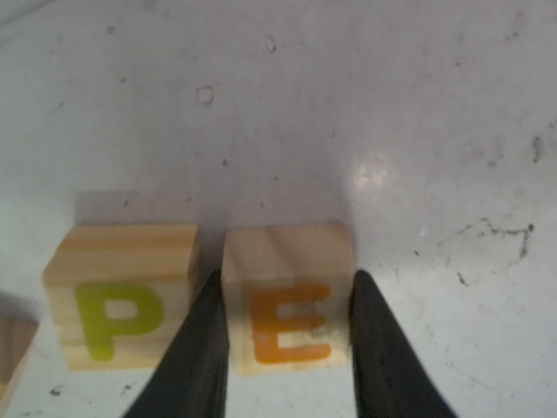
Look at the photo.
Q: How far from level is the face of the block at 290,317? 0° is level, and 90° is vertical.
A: 5 degrees
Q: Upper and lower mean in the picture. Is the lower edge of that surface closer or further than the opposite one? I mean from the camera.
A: further
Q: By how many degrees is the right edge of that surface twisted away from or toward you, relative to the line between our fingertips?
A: 2 degrees away
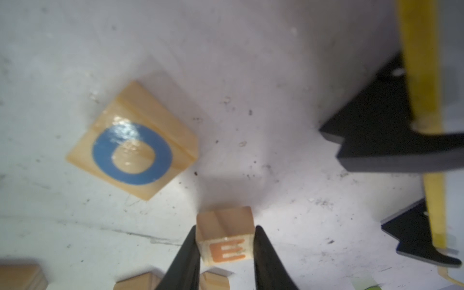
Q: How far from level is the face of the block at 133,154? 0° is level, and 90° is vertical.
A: 1 degree
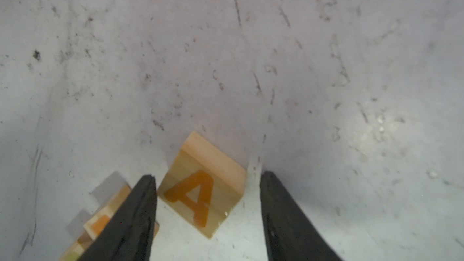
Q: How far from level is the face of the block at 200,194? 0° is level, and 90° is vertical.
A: 4 degrees
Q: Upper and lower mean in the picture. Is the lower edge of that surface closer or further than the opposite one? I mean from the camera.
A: further
